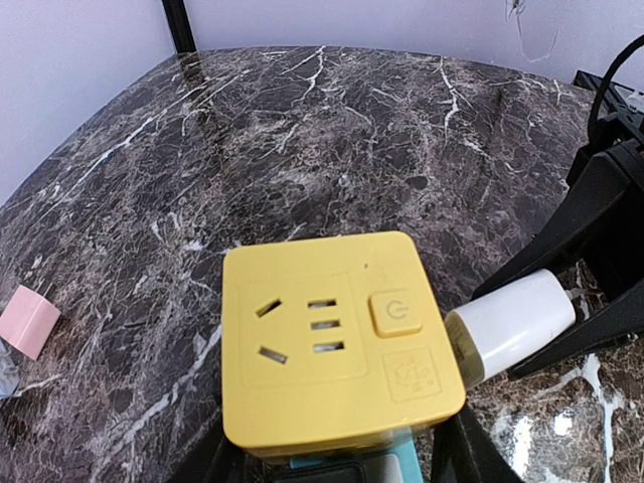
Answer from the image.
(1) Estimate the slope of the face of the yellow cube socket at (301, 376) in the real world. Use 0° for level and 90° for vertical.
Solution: 5°
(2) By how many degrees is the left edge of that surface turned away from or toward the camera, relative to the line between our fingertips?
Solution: toward by 1°
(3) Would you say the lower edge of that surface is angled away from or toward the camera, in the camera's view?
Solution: toward
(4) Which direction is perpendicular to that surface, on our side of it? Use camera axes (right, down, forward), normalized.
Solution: [0.01, -0.64, -0.77]
